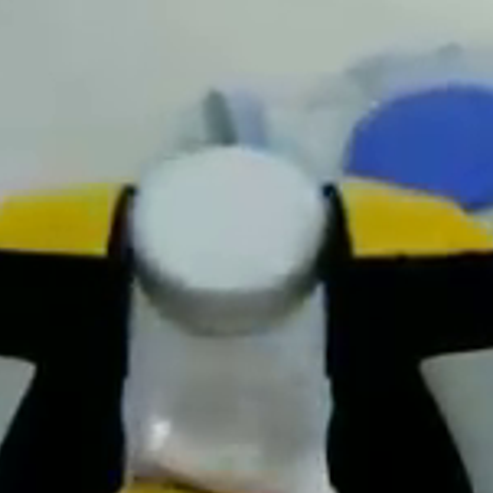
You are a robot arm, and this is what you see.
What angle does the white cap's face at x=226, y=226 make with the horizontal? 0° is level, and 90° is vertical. 4 degrees
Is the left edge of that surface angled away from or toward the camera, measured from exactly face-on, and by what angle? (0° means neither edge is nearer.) 3 degrees toward
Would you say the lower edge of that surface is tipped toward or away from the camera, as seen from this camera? Toward
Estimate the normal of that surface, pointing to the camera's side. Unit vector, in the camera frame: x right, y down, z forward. (0.07, -0.46, -0.88)
